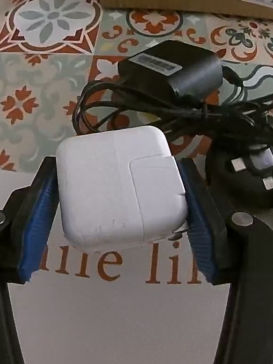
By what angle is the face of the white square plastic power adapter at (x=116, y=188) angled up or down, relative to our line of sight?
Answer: Up by 20°.
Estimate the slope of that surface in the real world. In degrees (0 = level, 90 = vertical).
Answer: 2°.
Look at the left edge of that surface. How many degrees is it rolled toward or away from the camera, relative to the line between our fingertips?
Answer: Away by 2°.
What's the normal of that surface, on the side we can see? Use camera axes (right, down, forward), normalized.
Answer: x=0.04, y=-0.36, z=-0.93
